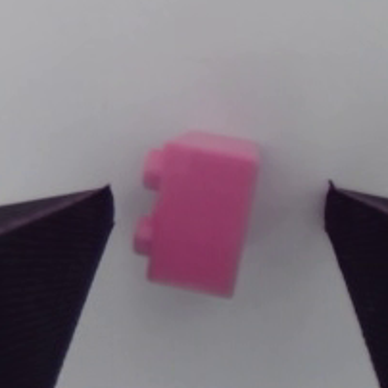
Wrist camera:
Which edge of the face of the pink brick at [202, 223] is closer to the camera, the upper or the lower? Upper.
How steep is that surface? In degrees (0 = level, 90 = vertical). 2°.
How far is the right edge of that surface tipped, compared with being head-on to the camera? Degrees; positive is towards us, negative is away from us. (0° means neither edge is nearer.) 5
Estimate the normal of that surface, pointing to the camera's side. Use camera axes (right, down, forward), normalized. [-0.11, 0.24, -0.97]
